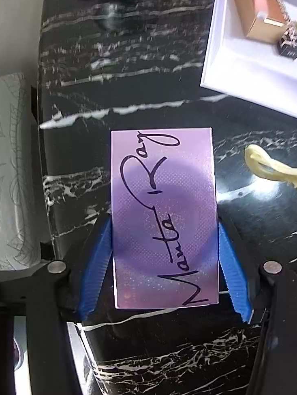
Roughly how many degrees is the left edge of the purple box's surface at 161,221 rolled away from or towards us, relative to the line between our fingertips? Towards by 1°
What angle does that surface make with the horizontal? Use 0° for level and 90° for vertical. 6°
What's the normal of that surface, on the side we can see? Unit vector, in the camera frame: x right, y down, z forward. (-0.02, -0.04, -1.00)
